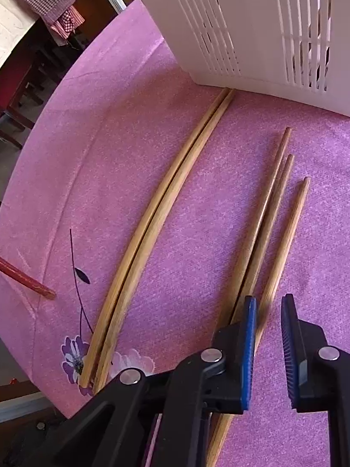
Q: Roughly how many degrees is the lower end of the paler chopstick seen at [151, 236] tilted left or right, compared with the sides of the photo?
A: 25° left.
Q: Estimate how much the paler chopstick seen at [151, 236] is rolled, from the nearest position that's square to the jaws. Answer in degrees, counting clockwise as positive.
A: 26
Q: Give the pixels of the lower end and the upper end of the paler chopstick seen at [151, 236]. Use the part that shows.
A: [96, 392] and [234, 90]
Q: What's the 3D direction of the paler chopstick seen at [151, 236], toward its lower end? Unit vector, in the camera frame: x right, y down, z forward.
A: (-0.44, 0.90, 0.02)
